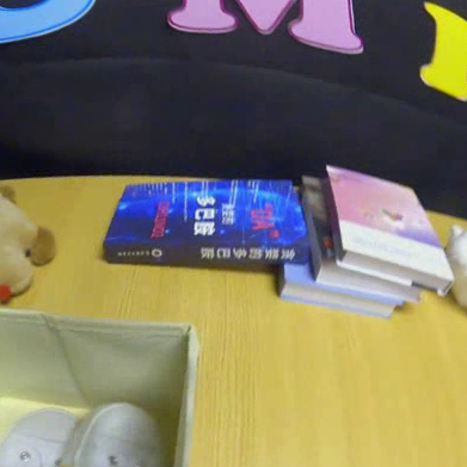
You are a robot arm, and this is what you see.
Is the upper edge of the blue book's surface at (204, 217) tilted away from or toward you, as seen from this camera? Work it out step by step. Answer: Normal (right, down, forward): x=-0.02, y=-0.80, z=-0.60
Result: Away
